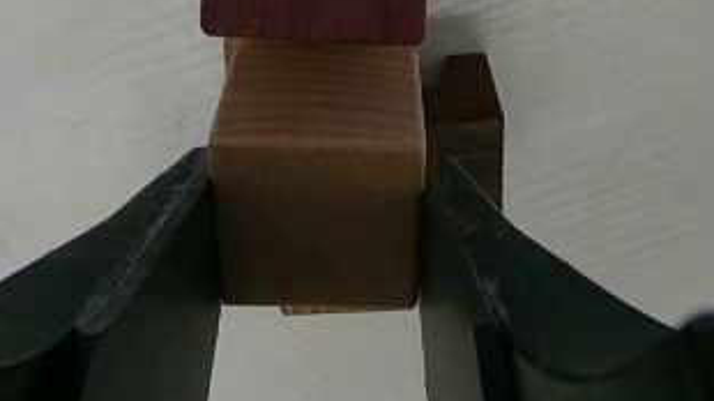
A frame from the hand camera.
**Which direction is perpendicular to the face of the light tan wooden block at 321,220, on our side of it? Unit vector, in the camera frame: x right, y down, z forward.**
x=-0.02, y=0.52, z=-0.85

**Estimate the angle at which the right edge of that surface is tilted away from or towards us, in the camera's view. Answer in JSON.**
{"direction": "towards", "degrees": 4}

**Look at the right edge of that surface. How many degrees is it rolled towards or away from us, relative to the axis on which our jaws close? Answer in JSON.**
{"direction": "towards", "degrees": 1}

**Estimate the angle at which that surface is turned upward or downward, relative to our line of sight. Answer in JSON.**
{"direction": "down", "degrees": 32}

